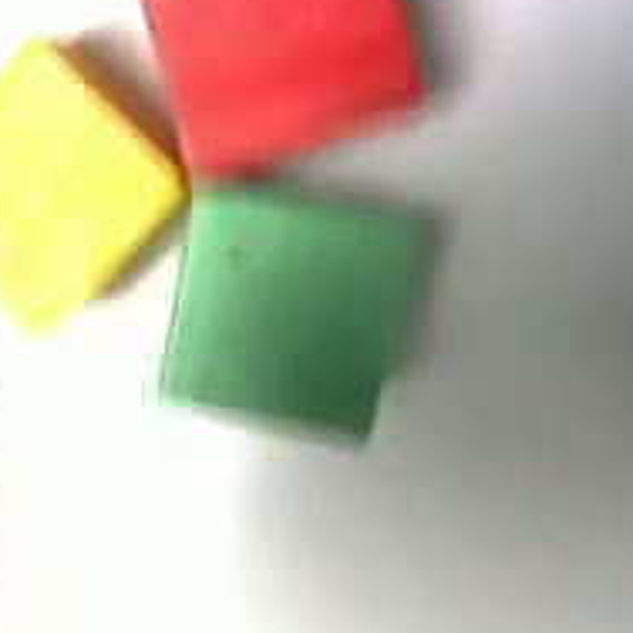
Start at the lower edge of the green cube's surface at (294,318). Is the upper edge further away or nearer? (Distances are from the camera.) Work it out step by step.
Normal (right, down, forward): x=0.03, y=0.19, z=-0.98
Result: Nearer.

